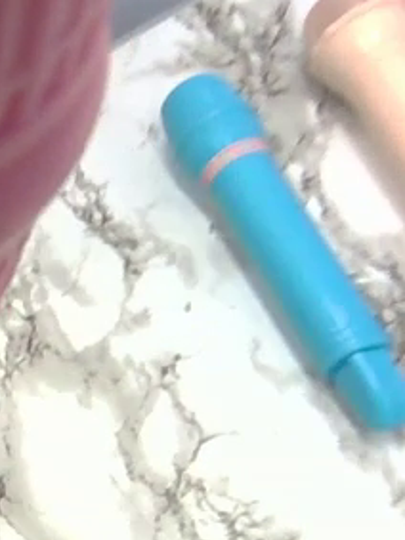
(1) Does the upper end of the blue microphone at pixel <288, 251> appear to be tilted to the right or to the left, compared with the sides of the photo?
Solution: to the left
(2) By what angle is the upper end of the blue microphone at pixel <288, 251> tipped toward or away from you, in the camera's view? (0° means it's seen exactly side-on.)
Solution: away from me by 28 degrees
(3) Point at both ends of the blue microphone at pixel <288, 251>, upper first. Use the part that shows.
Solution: <183, 81> and <396, 428>
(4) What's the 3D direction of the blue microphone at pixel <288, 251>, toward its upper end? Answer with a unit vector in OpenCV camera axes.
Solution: x=-0.41, y=-0.78, z=0.48
